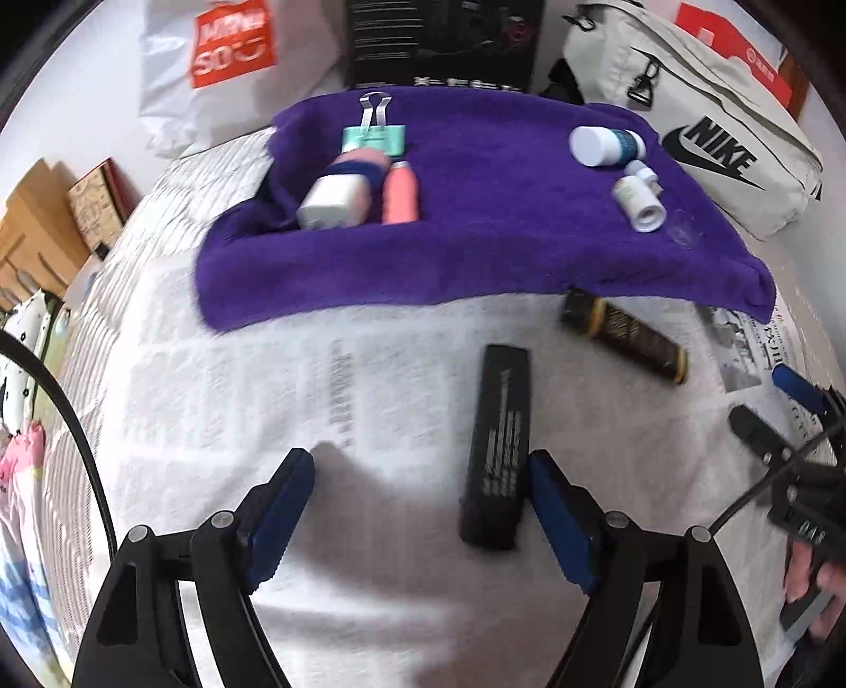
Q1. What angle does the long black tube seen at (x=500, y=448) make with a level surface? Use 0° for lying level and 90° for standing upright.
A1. 1°

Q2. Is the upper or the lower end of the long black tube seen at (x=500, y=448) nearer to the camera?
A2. The lower end

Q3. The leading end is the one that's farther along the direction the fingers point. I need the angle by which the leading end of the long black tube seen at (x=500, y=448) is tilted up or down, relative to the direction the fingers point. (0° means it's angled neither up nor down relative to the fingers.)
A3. Up by 47°

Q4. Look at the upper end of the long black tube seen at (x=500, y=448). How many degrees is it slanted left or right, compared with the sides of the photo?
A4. Right by 6°

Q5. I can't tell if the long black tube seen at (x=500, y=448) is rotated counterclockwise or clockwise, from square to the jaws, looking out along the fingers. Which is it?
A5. Clockwise

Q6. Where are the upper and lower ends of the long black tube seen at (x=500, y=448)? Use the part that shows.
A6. (x=507, y=344) and (x=487, y=551)

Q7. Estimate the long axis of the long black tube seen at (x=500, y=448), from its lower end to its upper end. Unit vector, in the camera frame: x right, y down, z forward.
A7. [0.17, -0.83, 0.53]

